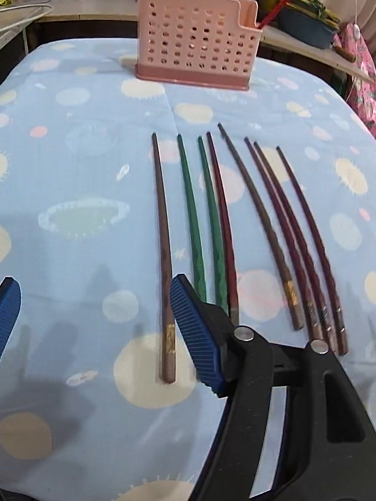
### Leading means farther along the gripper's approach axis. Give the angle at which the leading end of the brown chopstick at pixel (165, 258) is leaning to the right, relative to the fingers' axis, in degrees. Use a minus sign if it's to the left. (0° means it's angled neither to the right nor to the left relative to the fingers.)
6

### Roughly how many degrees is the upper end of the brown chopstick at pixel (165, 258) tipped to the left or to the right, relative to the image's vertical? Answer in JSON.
{"direction": "left", "degrees": 3}

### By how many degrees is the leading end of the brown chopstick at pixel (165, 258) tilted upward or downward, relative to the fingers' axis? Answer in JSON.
{"direction": "up", "degrees": 36}

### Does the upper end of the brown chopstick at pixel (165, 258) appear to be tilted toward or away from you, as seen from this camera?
Away.

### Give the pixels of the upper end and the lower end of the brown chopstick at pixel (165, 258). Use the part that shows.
(153, 133) and (167, 383)

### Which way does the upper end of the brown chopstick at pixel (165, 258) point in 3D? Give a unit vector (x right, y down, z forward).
[-0.11, -0.87, 0.48]

